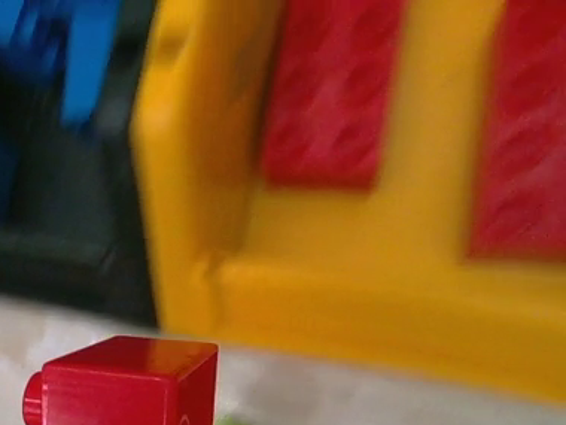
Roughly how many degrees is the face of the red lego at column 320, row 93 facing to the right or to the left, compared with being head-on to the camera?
2° to the right
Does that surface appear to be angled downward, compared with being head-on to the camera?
Nope
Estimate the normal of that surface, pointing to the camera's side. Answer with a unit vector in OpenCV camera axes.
(0.00, -0.27, -0.96)
